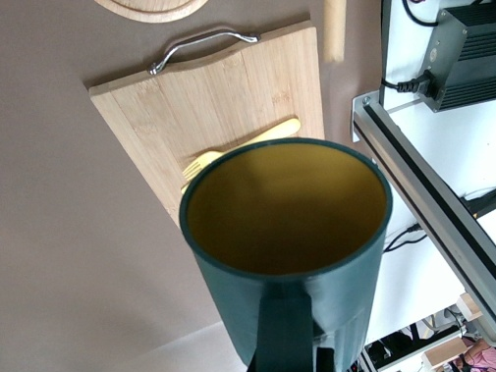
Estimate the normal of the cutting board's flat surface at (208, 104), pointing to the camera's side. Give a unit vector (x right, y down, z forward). (0.29, 0.68, -0.67)
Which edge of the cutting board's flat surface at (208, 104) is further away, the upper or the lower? the lower edge
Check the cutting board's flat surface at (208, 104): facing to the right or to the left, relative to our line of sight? right
